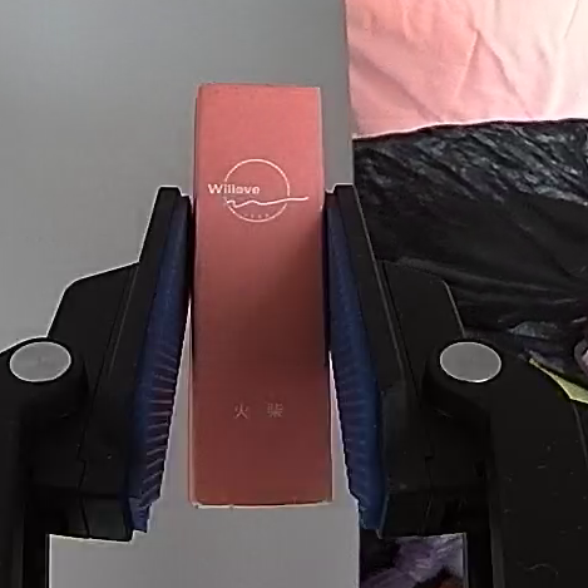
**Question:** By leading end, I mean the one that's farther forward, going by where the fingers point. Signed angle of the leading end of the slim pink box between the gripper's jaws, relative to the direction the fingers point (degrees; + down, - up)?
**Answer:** -50

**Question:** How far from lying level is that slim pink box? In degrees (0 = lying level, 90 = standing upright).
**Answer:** 22 degrees.

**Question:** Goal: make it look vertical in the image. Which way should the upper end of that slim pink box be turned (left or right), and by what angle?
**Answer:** 0 degrees.

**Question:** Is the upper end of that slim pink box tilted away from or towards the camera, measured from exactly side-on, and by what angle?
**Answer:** Away by 6 degrees.

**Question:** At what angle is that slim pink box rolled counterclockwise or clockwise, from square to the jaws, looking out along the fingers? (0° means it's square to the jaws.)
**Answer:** Clockwise by 1 degree.

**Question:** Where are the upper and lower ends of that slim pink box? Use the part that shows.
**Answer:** <263, 84> and <259, 508>

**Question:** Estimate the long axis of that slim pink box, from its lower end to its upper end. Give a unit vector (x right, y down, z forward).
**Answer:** x=0.00, y=-0.99, z=0.10

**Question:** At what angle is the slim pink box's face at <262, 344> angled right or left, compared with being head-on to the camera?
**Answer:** Right by 4 degrees.

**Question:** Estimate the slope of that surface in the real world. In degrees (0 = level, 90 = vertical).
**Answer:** 22 degrees.

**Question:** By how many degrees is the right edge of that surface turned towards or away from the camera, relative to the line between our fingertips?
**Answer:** Away by 3 degrees.

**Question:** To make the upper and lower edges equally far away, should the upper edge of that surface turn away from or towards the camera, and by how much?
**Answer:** Turn it towards the camera by 2 degrees.

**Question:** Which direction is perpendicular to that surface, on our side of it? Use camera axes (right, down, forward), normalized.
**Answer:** x=0.11, y=-0.10, z=-0.99

